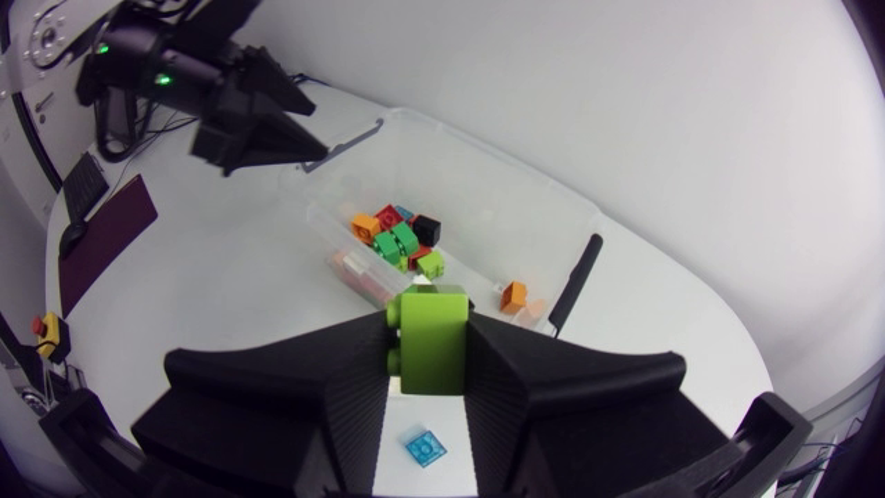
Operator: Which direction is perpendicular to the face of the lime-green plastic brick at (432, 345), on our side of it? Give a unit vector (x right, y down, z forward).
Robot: (0.01, -0.04, -1.00)
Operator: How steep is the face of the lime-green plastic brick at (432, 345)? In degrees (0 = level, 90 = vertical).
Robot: 34 degrees.
